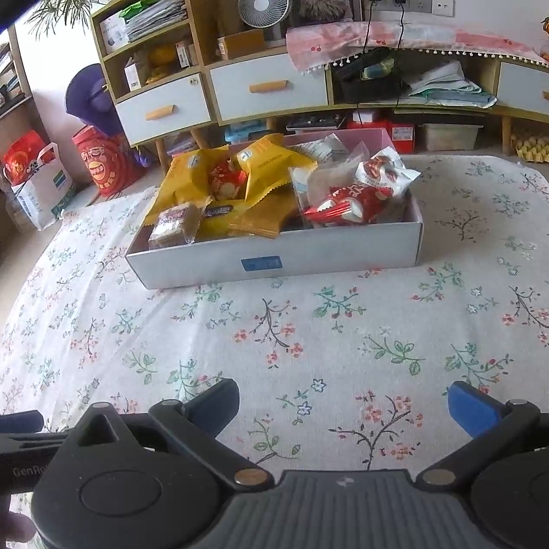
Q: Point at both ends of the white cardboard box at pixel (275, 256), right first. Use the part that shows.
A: (425, 245) and (128, 276)
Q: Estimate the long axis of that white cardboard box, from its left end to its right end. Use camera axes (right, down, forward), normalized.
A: x=0.97, y=-0.09, z=-0.23
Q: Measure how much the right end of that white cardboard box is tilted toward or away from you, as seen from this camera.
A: Toward by 16 degrees.
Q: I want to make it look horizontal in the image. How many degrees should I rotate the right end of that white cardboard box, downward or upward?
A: Turn it down by 6 degrees.
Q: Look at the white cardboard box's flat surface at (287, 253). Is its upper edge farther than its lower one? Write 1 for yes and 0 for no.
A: 0
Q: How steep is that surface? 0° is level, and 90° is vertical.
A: 90 degrees.
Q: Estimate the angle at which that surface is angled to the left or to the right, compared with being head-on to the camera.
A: Left by 6 degrees.
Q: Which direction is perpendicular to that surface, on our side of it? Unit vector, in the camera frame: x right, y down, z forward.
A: x=-0.10, y=0.72, z=-0.68
